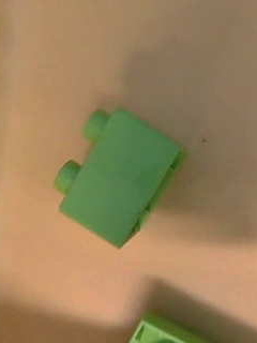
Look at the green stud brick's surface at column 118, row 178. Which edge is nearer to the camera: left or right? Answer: Right
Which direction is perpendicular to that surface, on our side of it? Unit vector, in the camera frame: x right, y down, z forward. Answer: (-0.20, 0.02, -0.98)
